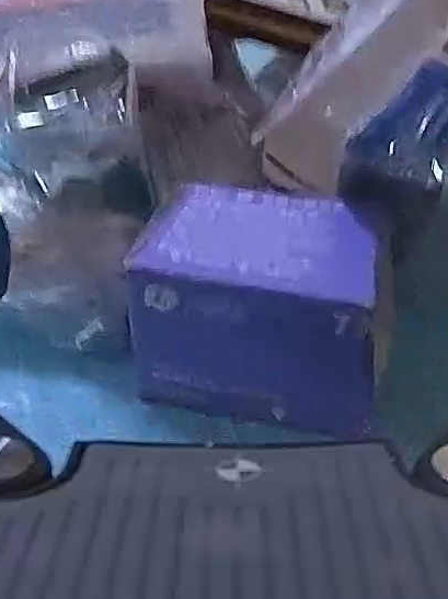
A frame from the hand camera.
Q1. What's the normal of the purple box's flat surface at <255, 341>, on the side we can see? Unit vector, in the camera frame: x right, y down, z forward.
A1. [-0.26, 0.59, -0.77]

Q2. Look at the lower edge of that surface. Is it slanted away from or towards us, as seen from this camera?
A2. Away

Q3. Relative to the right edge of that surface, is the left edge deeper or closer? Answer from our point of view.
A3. Deeper

